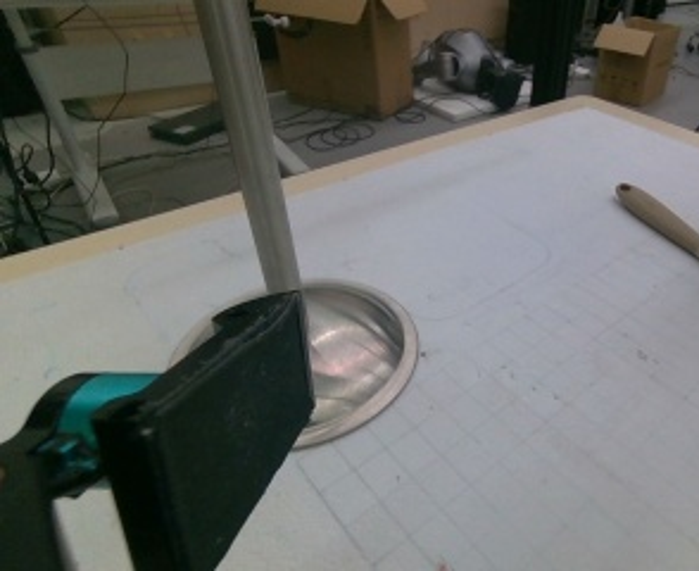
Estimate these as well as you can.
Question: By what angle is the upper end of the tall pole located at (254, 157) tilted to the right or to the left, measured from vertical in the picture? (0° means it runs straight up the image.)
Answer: to the left by 12°

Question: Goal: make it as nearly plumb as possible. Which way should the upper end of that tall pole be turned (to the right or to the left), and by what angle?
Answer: turn it to the left by 1°

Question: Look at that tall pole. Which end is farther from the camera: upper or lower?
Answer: the lower end

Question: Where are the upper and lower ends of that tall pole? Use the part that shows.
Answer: (221, 1) and (283, 291)

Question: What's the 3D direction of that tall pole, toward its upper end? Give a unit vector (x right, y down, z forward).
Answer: [-0.09, -0.80, -0.59]

